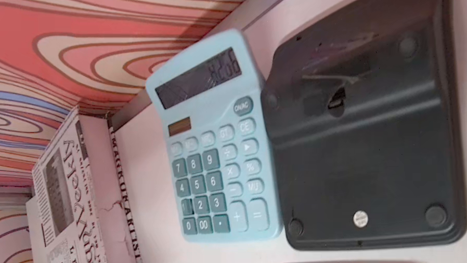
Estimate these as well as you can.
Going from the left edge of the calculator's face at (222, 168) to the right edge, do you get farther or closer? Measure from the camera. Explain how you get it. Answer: Normal (right, down, forward): x=-0.67, y=0.00, z=-0.74
Result: Closer
